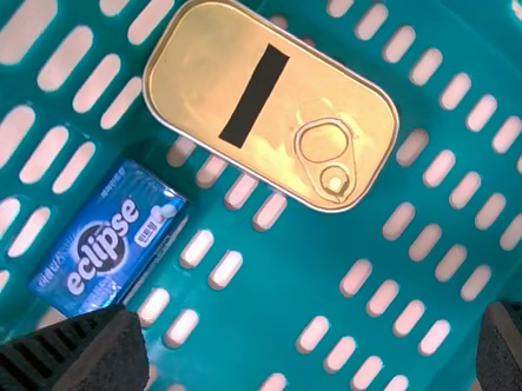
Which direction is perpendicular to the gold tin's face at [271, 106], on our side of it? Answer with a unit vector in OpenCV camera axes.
[-0.10, -0.11, -0.99]
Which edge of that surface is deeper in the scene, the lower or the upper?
upper
